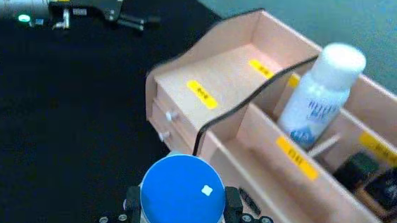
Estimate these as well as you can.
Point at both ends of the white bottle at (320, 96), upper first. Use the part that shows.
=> (351, 46) and (291, 141)
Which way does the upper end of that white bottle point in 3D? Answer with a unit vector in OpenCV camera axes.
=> x=0.19, y=-0.73, z=-0.66
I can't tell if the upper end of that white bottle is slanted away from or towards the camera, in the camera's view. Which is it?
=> towards the camera
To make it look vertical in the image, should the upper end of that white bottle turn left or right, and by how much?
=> turn it 32° left
